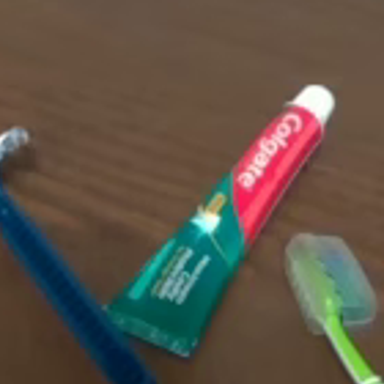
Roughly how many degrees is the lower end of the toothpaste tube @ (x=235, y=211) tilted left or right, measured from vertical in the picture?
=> 36 deg left
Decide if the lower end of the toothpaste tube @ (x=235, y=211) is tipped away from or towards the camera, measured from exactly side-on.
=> towards
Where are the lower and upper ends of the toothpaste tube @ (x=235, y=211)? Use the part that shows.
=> (x=140, y=343) and (x=324, y=89)
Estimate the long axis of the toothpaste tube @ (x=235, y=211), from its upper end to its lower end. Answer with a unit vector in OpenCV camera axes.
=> [-0.50, 0.63, -0.59]
